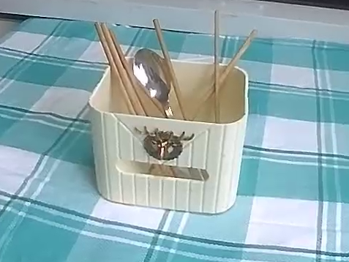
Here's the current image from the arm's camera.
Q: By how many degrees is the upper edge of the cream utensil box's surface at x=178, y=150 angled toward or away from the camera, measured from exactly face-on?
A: Toward by 38 degrees
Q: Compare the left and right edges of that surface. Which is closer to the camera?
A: Right
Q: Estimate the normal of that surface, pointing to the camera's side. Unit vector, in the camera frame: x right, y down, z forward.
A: x=-0.14, y=0.58, z=-0.80
